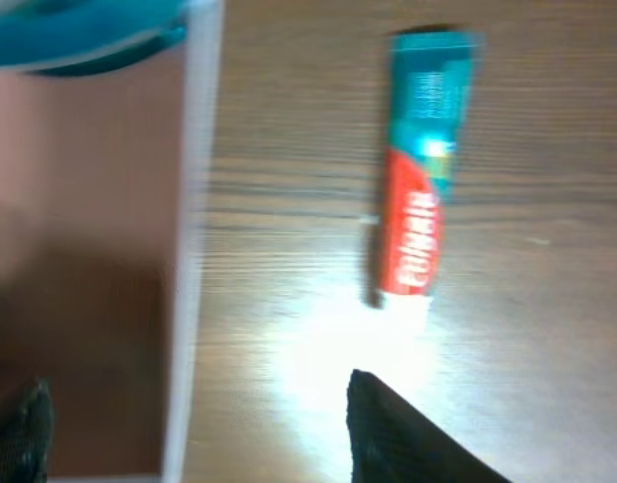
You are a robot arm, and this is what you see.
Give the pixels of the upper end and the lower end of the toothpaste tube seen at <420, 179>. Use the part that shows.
<438, 30> and <402, 313>

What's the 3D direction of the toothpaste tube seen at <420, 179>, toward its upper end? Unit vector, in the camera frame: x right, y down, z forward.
(0.06, -0.96, -0.27)

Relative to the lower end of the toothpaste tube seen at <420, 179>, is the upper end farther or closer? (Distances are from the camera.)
closer

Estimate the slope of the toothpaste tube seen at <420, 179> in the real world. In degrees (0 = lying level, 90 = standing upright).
4°

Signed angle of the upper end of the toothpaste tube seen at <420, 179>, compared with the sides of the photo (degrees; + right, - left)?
7

